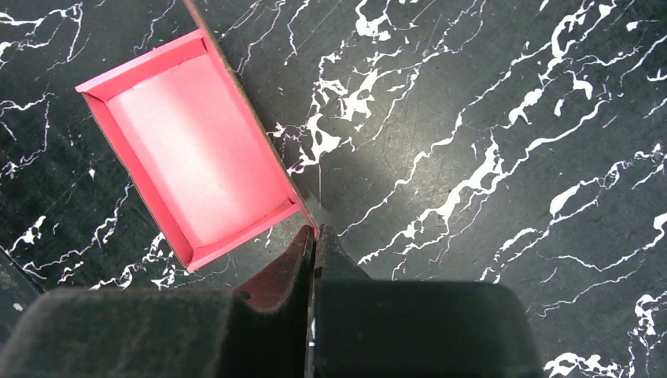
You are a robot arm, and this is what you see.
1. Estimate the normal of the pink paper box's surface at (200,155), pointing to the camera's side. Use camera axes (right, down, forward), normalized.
[0.05, 0.06, -1.00]
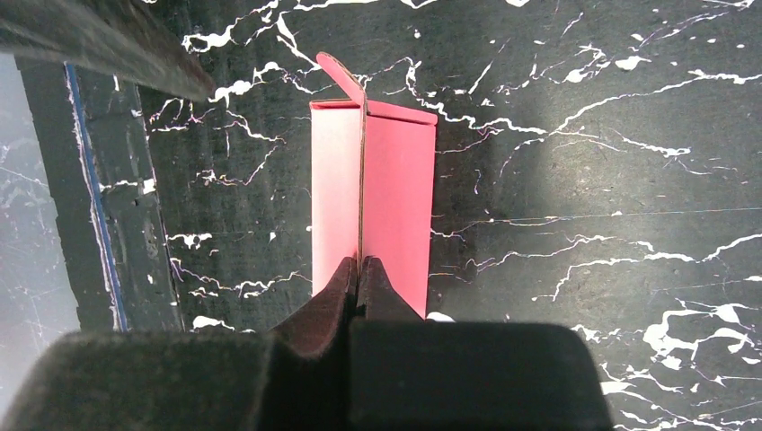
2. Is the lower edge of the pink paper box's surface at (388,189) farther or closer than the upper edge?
farther
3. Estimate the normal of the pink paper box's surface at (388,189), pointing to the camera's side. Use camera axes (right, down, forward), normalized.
[0.89, 0.10, -0.44]
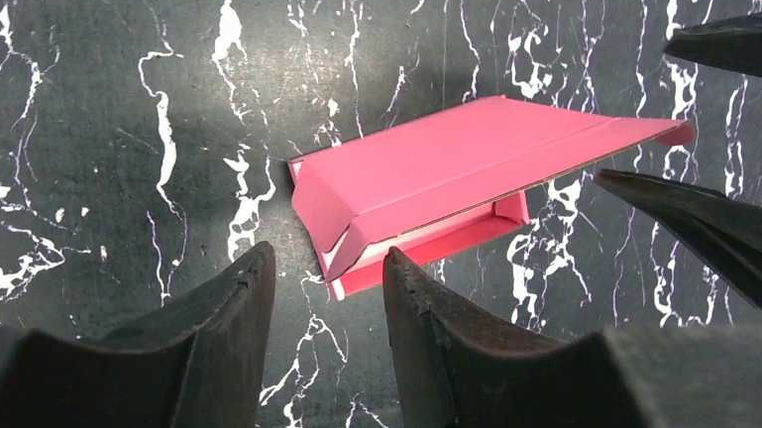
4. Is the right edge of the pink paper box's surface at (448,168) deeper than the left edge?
no
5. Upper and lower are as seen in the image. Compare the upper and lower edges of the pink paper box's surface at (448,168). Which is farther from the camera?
the upper edge
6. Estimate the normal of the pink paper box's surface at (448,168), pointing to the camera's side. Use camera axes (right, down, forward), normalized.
[-0.17, -0.88, -0.45]
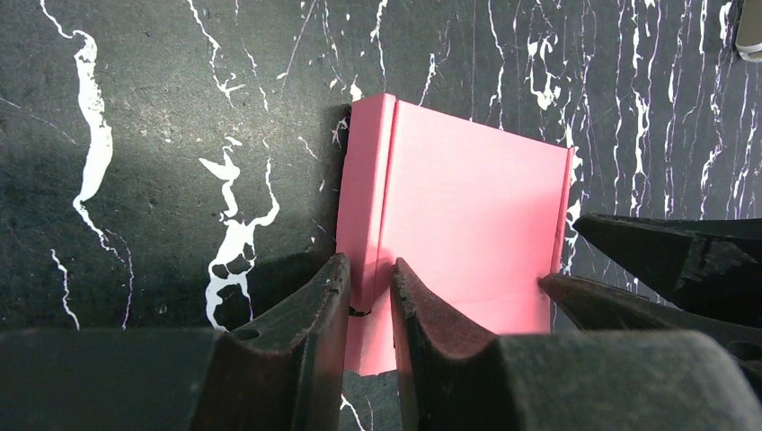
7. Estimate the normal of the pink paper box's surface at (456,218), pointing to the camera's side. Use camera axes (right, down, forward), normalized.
[0.57, 0.11, -0.81]
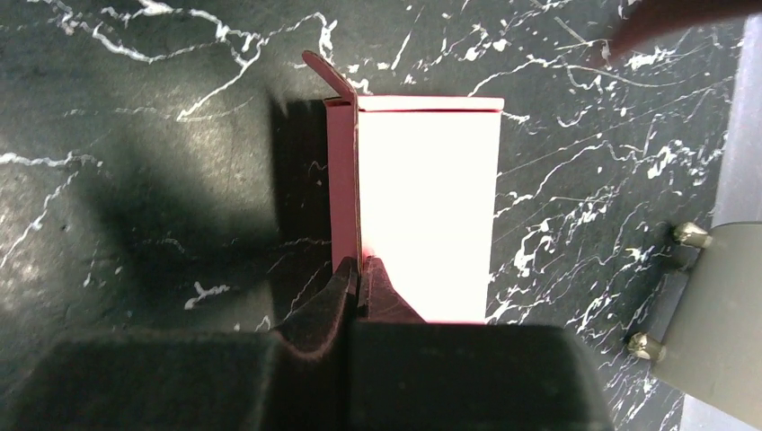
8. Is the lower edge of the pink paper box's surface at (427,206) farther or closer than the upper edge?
farther
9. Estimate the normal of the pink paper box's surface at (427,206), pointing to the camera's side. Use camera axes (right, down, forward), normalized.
[0.51, 0.24, -0.83]
